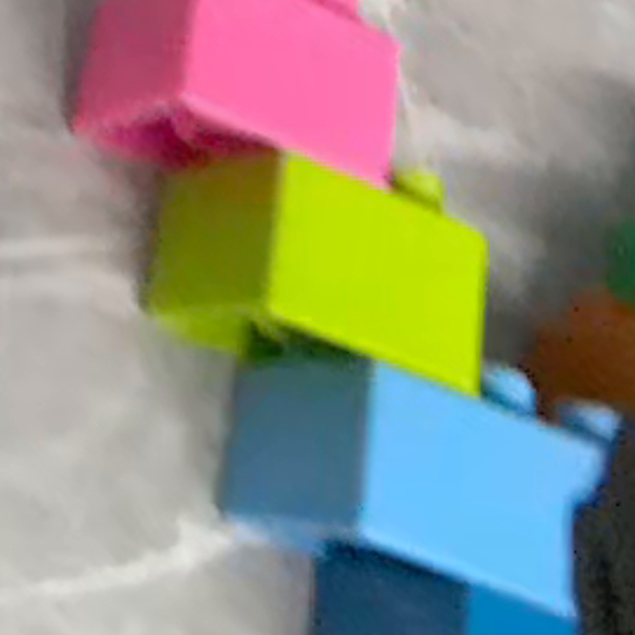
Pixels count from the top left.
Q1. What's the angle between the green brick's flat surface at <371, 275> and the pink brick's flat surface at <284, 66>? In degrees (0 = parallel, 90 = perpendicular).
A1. 1 deg

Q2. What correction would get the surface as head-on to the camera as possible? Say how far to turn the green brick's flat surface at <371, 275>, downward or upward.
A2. Turn it 6 deg down

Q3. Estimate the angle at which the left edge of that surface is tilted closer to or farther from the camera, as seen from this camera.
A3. 36 deg closer

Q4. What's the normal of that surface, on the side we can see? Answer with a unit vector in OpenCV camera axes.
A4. (0.56, -0.06, -0.83)

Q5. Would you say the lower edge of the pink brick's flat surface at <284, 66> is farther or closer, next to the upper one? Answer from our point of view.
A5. Closer

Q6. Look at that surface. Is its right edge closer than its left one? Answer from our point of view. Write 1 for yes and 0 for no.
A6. 0

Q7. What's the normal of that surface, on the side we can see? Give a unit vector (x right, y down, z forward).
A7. (0.55, -0.07, -0.83)

